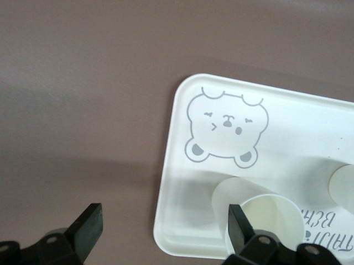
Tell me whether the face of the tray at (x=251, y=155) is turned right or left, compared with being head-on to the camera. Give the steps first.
Normal (right, down, forward): [0.11, 0.10, -0.99]
Result: Right

